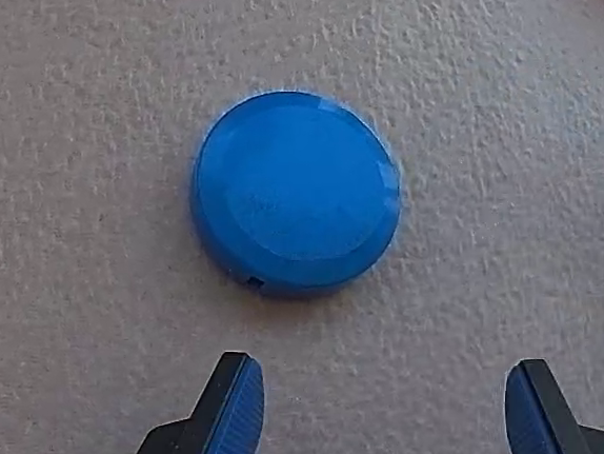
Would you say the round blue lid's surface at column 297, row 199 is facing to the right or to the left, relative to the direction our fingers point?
To the right
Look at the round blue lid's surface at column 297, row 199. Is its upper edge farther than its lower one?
Yes
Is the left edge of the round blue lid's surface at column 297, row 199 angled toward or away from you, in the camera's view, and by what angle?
Toward me by 17°
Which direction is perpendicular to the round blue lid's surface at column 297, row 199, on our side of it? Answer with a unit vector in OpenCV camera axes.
[0.28, -0.31, -0.91]
